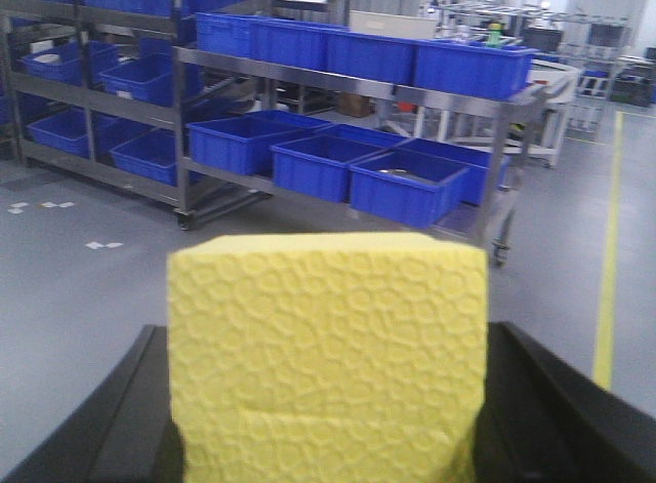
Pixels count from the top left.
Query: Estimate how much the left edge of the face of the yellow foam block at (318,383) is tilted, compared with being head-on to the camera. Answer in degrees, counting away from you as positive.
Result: -2
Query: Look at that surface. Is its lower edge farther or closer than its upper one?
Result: Farther
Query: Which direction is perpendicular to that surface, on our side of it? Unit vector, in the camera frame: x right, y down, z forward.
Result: x=0.06, y=0.18, z=-0.98
